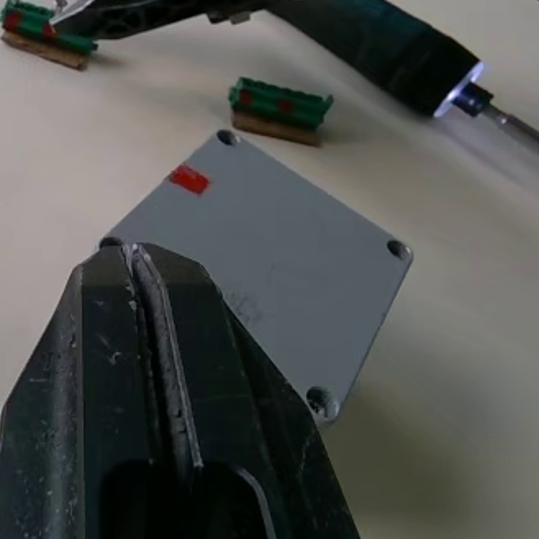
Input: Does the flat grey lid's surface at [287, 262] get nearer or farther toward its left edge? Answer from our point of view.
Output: nearer
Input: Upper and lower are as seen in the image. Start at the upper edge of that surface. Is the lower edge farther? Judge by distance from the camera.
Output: no
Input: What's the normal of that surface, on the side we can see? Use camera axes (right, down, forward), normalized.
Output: x=0.43, y=-0.58, z=-0.69
